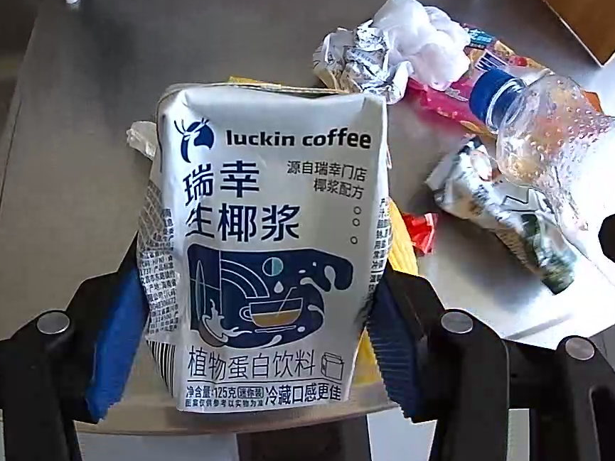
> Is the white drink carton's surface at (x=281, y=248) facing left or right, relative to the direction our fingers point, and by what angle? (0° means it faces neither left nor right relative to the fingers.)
Left by 3°.
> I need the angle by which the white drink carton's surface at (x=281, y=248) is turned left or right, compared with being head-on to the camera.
Right by 1°.
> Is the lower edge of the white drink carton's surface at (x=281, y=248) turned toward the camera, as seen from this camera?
No.
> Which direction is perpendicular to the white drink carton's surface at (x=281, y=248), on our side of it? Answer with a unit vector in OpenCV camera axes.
x=0.07, y=0.41, z=-0.91
